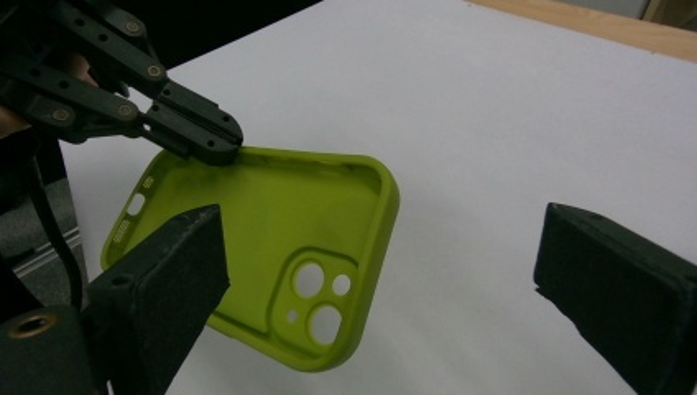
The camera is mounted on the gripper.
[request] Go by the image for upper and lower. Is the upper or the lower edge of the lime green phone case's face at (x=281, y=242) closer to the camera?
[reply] Lower
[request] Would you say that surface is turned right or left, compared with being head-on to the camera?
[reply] Left
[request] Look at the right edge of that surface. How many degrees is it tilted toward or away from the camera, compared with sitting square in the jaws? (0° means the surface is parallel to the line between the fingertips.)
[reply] 28 deg toward
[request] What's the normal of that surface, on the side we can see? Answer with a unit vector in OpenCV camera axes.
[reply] [-0.45, -0.36, -0.82]
